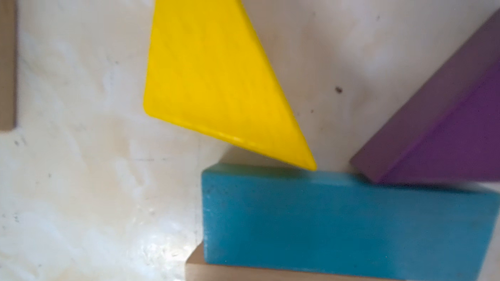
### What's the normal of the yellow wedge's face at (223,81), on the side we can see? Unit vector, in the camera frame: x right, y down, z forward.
(-0.22, 0.08, -0.97)

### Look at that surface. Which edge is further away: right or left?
the left edge

